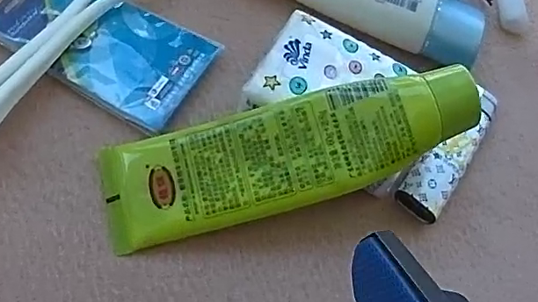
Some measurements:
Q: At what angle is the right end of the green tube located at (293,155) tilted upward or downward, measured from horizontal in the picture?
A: Up by 17°.
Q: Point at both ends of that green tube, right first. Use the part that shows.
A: (478,92) and (102,207)
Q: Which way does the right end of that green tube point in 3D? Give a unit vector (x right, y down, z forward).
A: x=0.96, y=-0.28, z=-0.02
